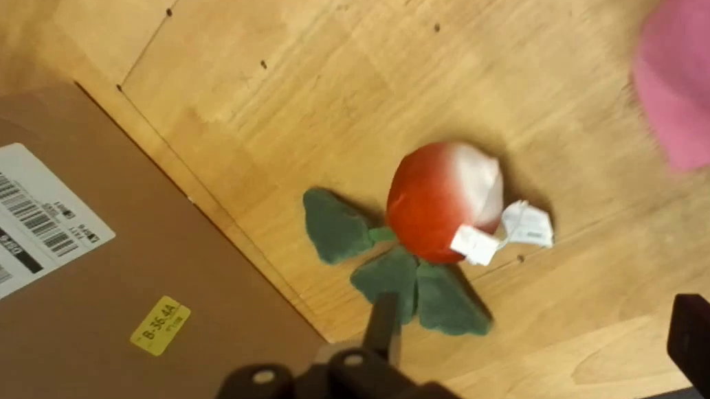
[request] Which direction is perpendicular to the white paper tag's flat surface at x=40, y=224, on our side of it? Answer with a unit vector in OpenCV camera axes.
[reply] x=0.57, y=-0.54, z=-0.62
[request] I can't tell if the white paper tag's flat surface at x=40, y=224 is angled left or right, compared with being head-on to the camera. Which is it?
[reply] right
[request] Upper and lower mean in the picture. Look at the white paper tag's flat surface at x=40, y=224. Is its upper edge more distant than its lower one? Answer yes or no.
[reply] yes
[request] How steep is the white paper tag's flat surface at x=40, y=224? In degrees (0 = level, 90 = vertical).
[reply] 89 deg
